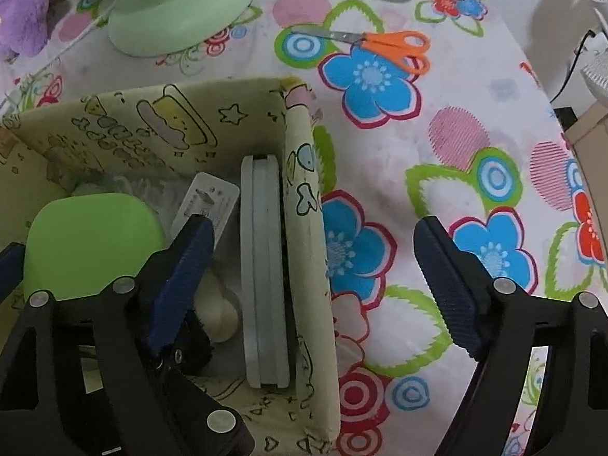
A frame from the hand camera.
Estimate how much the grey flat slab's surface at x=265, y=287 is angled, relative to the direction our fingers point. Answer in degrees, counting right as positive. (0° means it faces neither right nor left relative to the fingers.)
-1
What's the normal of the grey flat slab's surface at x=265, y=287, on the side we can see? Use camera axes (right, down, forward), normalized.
(-0.03, -0.21, -0.98)
